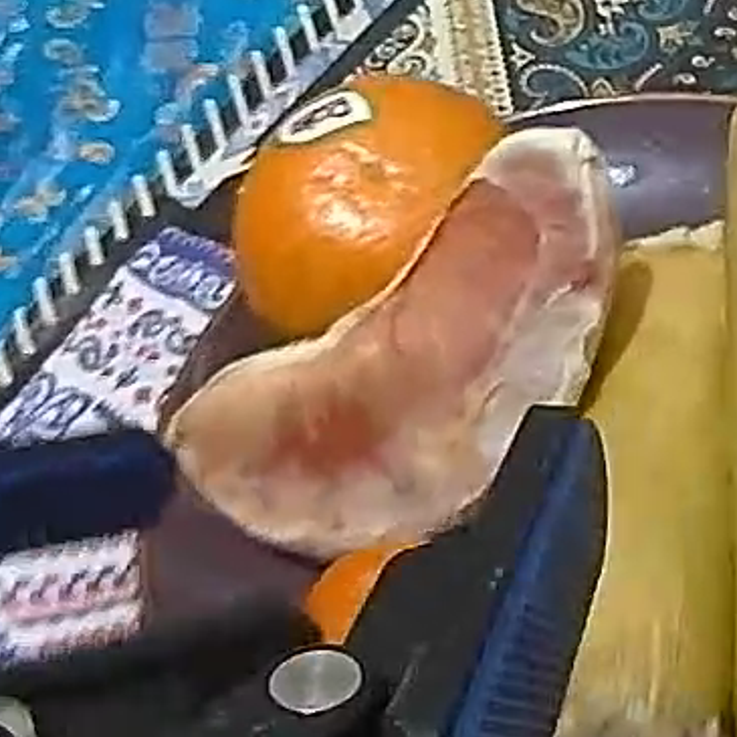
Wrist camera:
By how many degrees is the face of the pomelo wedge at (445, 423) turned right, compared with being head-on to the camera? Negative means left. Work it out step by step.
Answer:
Normal (right, down, forward): [-0.43, 0.25, -0.87]
Result: -23
